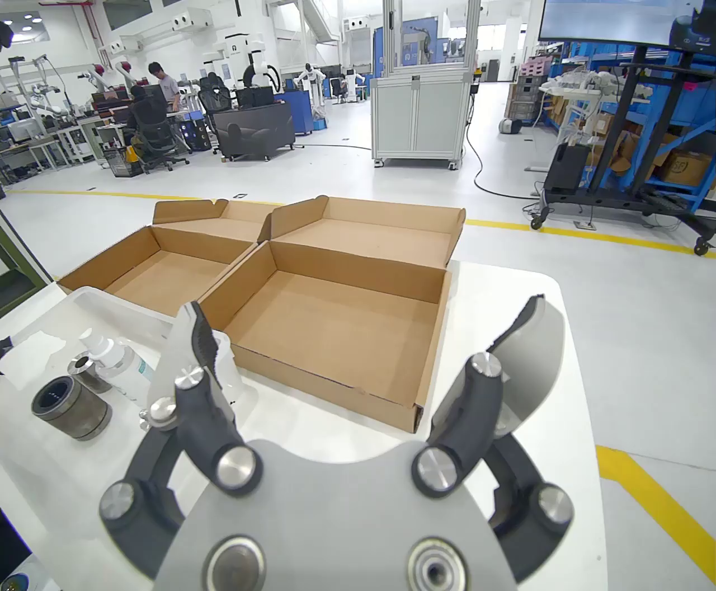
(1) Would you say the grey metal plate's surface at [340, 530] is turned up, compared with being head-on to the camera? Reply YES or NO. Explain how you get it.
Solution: Normal (right, down, forward): [0.03, -0.83, -0.56]
Result: YES
